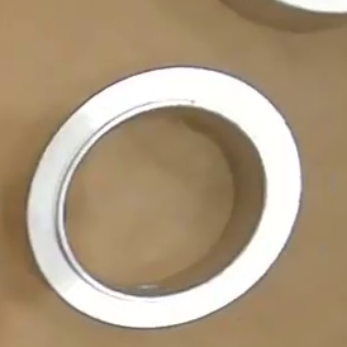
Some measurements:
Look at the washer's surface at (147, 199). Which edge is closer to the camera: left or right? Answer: Left
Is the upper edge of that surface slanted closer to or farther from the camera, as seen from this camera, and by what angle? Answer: Closer by 4°
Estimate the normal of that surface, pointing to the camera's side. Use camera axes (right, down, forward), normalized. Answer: (0.25, 0.03, -0.97)
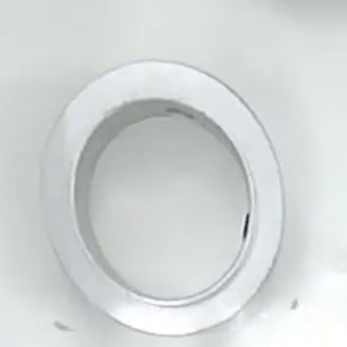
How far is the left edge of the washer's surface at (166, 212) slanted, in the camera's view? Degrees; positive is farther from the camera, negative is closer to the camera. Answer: 5
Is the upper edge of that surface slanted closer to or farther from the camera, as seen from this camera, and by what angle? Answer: Farther by 3°
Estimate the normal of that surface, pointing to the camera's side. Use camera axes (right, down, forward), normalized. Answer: (-0.08, -0.08, -0.99)
